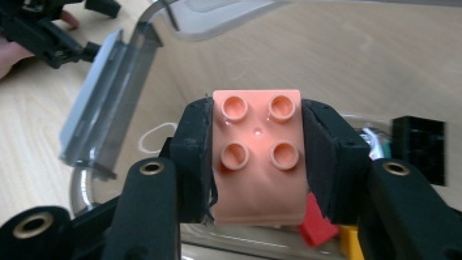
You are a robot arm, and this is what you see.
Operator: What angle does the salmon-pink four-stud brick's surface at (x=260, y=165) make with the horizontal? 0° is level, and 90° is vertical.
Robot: 17°
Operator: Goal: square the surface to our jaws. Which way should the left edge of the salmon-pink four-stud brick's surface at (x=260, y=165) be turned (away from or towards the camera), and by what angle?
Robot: turn it 4° towards the camera
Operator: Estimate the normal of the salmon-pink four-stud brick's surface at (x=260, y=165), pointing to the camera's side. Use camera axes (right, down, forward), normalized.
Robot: [-0.06, -0.15, -0.99]
